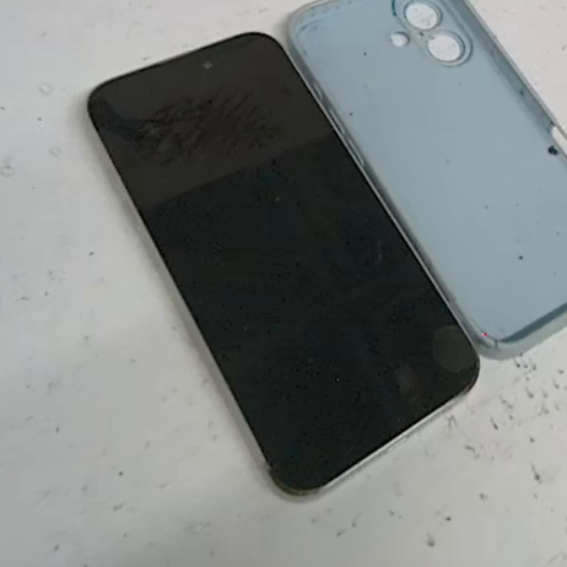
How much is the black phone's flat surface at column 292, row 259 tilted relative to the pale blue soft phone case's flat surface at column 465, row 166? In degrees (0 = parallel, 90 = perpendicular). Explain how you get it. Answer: Normal (right, down, forward): (0.07, -0.44, -0.89)
Other normal: (0.03, -0.45, -0.89)
Result: 2°
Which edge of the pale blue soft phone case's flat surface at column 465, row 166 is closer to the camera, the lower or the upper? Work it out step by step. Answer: Normal (right, down, forward): (0.03, -0.45, -0.89)
Result: the lower edge
